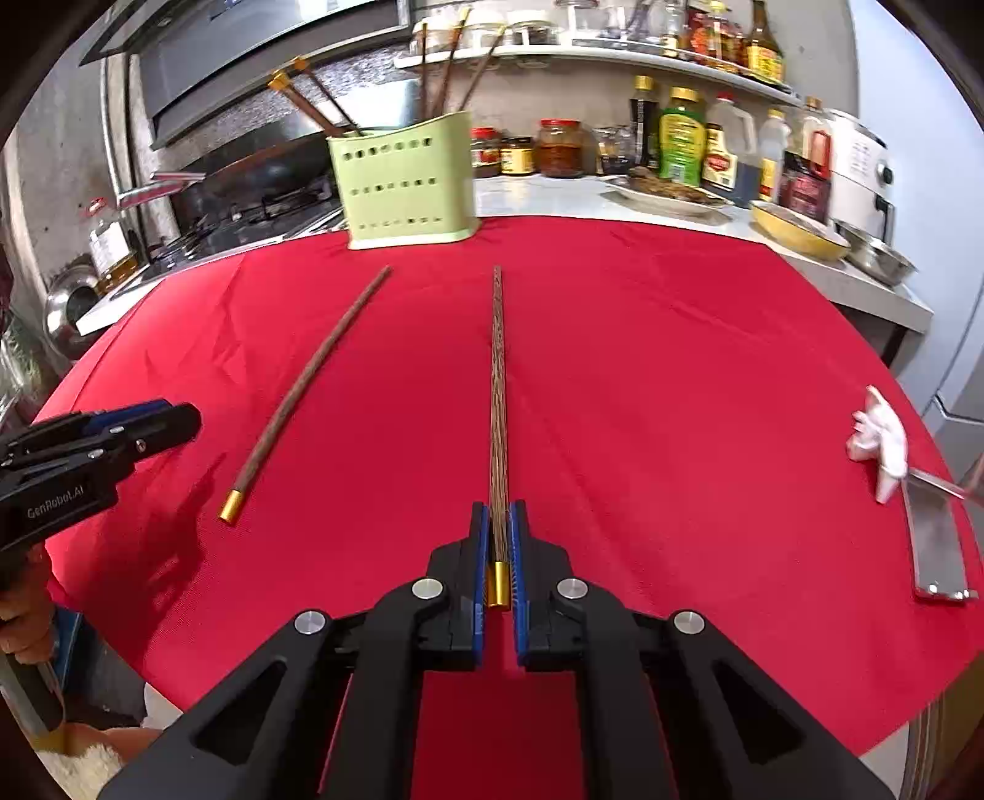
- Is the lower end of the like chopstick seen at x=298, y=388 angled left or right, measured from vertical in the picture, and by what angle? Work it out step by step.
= Ends: lower x=224, y=521; upper x=389, y=266
Result: left by 33°
